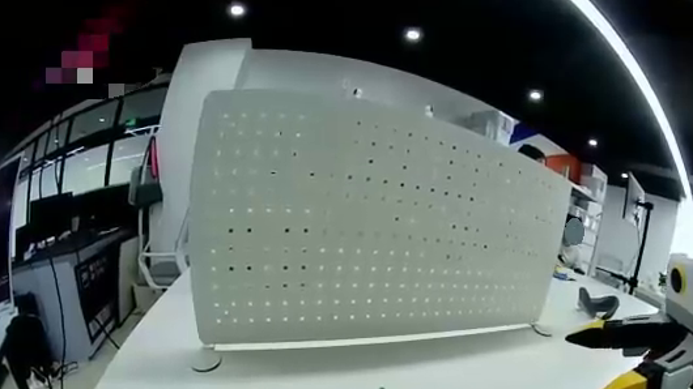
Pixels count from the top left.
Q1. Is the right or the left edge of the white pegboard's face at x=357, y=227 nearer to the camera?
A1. The left edge

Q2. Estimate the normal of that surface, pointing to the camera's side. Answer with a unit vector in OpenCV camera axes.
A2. x=0.22, y=0.02, z=-0.98

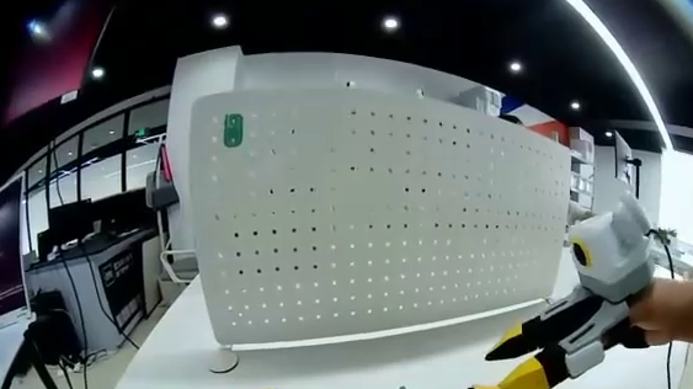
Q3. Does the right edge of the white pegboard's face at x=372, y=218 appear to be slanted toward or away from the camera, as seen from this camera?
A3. Away from the camera

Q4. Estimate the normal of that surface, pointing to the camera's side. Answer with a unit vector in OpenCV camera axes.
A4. x=0.19, y=0.05, z=-0.98

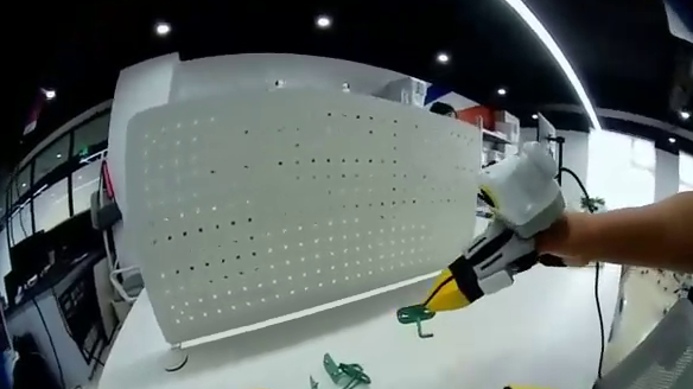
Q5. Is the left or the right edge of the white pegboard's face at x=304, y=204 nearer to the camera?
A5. The left edge

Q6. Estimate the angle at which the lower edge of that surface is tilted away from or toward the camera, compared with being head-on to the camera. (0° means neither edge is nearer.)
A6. Away from the camera by 5 degrees

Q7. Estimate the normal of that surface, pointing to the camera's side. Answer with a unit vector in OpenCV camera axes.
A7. x=0.44, y=0.06, z=-0.90

